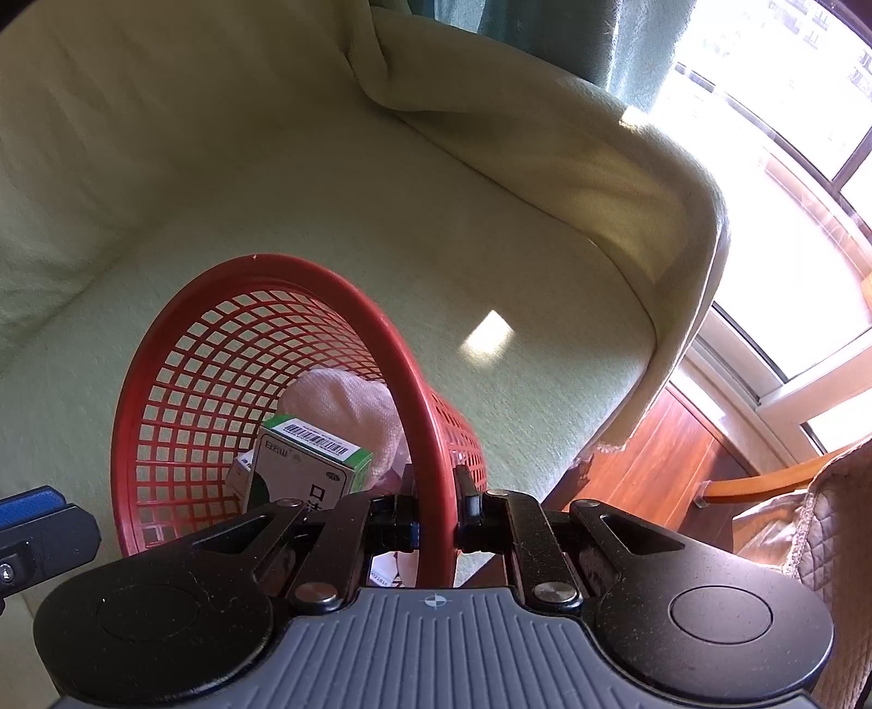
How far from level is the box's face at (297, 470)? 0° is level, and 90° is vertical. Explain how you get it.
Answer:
Normal (right, down, forward): x=-0.18, y=0.00, z=-0.98
Up: x=0.07, y=-0.42, z=-0.90
Result: 29 deg.
